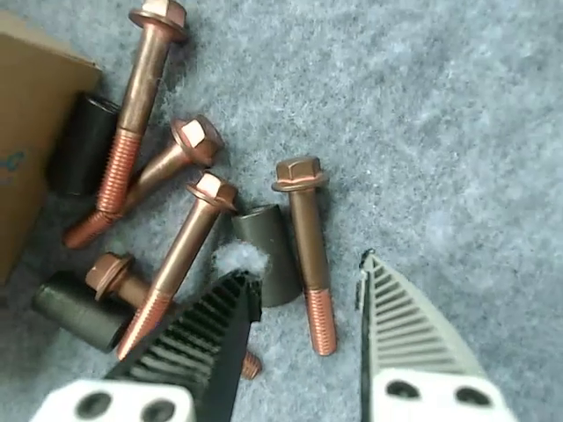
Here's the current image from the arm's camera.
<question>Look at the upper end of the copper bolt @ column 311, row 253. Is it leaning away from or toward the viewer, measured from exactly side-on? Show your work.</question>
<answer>Ends: upper column 296, row 158; lower column 327, row 355
Axis, lower to upper (right, down, forward): x=-0.17, y=-0.96, z=-0.24
Result: Toward the viewer</answer>
